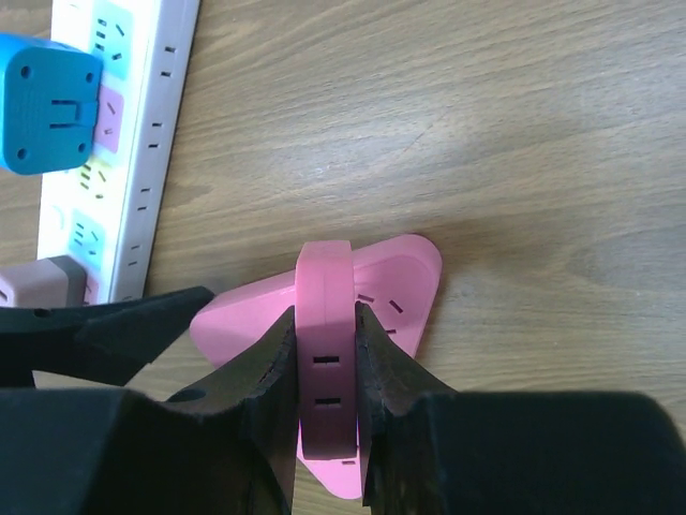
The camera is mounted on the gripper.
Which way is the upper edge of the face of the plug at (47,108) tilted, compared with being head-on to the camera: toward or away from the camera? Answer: toward
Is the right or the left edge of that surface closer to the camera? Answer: left
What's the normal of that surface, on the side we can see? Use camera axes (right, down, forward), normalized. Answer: (0.90, 0.42, -0.12)
